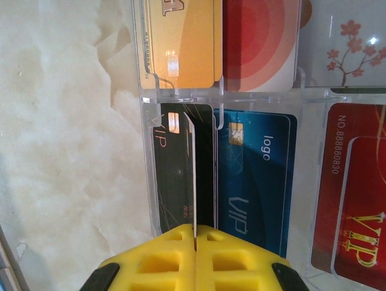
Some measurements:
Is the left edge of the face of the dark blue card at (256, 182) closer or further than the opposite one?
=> further
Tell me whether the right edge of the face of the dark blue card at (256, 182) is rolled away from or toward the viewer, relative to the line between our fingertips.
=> toward
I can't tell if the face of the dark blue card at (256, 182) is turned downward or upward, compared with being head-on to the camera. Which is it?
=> down
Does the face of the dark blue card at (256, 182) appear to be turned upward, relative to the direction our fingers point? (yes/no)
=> yes
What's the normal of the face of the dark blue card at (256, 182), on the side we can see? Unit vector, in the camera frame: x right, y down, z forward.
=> (-0.55, 0.22, -0.81)
